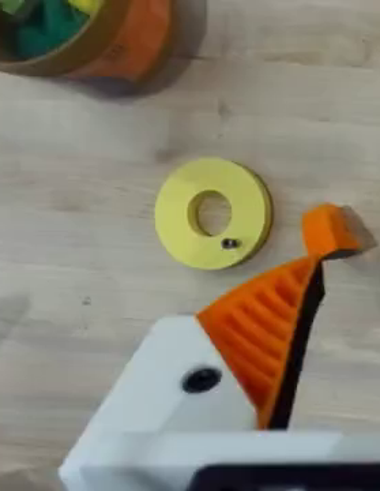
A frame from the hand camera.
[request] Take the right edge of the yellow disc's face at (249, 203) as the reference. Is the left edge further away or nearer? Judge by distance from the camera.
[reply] further away
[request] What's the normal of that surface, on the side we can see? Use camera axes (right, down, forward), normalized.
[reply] (-0.46, 0.01, -0.89)
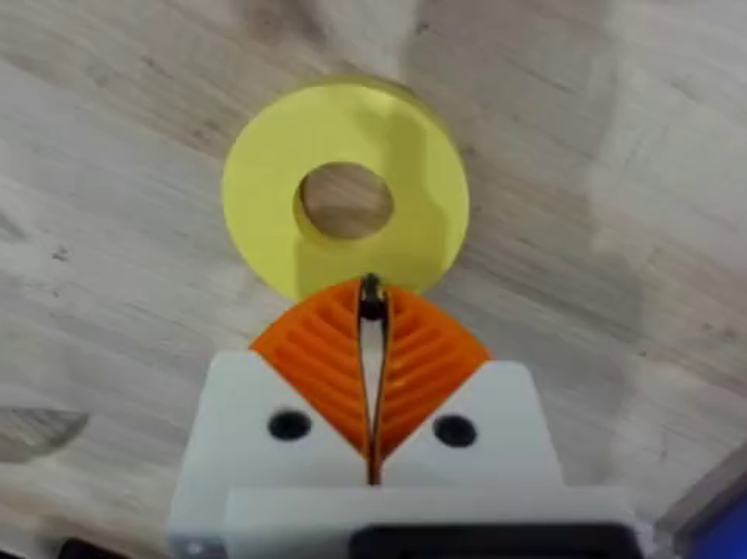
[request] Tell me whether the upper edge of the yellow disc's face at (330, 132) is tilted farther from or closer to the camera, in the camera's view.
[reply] closer to the camera
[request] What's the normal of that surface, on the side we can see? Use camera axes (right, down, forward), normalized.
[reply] (-0.06, 0.51, -0.86)
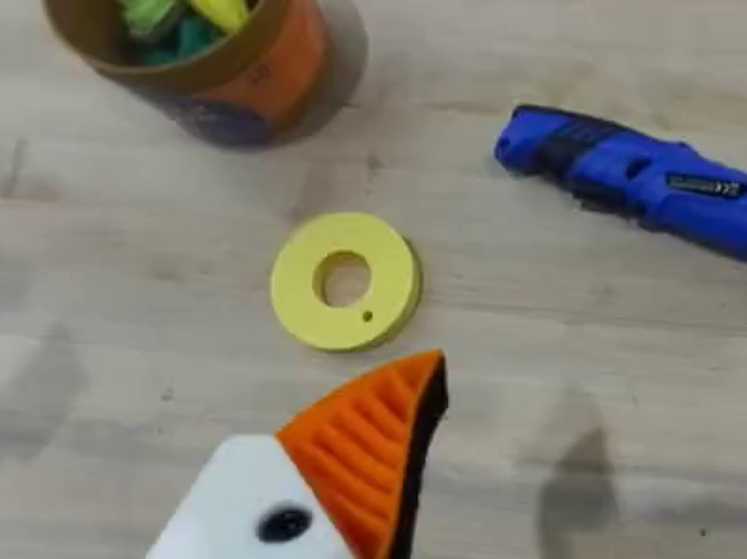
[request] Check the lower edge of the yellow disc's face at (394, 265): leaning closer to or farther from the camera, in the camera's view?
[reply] closer to the camera
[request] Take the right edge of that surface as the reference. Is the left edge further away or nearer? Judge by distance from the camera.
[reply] further away
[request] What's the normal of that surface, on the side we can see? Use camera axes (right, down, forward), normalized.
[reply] (-0.33, -0.30, -0.89)
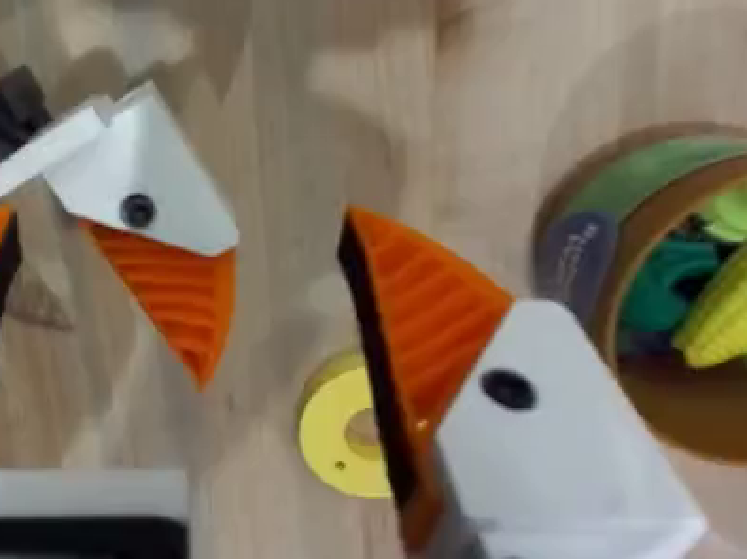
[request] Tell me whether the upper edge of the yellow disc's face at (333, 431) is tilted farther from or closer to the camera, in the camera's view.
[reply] closer to the camera
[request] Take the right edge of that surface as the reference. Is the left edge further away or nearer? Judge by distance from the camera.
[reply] nearer
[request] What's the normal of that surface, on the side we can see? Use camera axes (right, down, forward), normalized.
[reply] (0.20, 0.37, -0.91)
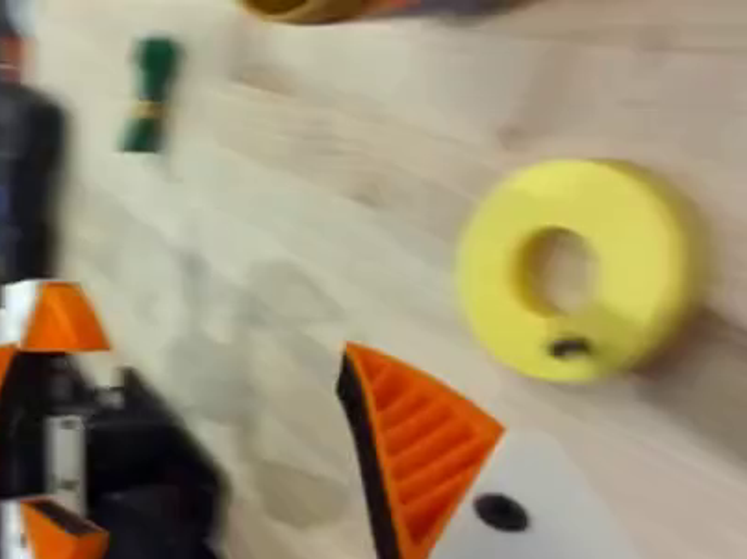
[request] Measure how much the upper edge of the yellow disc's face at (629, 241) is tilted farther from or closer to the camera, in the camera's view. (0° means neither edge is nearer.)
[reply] closer to the camera by 3 degrees
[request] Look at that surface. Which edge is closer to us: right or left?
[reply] the right edge
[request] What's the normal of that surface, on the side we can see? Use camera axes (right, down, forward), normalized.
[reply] (-0.72, 0.08, -0.69)
